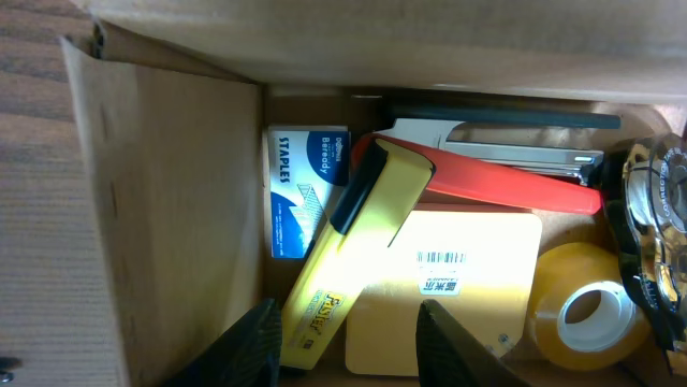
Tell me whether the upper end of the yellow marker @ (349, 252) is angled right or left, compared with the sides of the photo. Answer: Right.
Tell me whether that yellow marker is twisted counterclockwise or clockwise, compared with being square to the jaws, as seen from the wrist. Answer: Clockwise.
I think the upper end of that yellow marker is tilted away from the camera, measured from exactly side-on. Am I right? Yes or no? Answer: No.
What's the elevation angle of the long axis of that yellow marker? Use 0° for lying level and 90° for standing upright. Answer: 11 degrees.
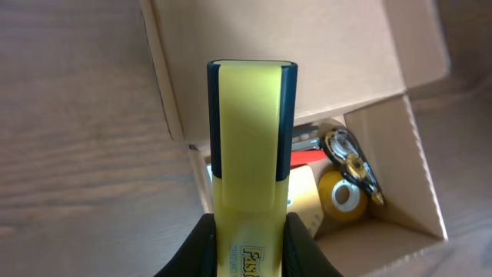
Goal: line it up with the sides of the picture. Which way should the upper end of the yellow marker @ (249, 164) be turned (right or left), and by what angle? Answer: Turn it right by 1 degree.
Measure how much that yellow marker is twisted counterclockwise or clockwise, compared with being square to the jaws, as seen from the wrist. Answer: Counterclockwise by 2 degrees.
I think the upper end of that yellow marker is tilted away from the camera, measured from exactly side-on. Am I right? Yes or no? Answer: No.
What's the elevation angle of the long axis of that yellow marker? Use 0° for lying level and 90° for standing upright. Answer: 21 degrees.
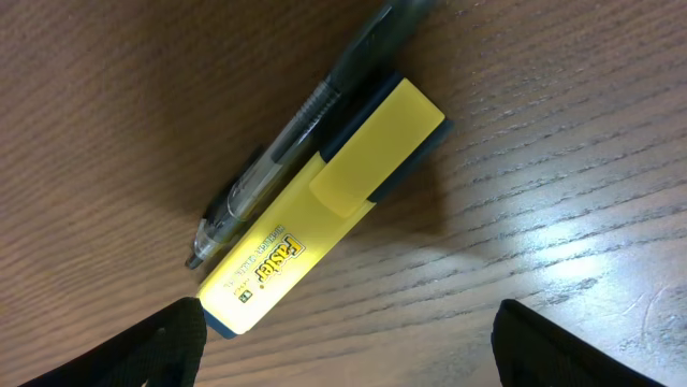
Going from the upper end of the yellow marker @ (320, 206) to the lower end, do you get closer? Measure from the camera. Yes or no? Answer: No.
